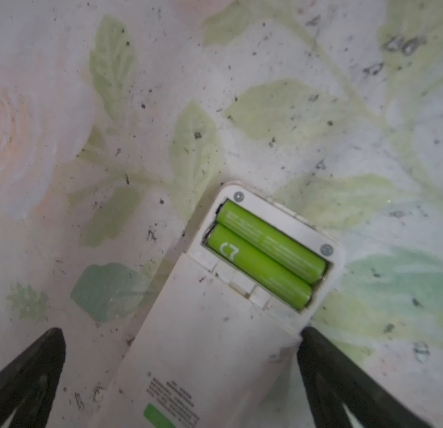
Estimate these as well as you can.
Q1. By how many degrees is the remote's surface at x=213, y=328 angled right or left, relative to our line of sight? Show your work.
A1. Normal (right, down, forward): x=-0.12, y=0.01, z=-0.99
Result: 10° left

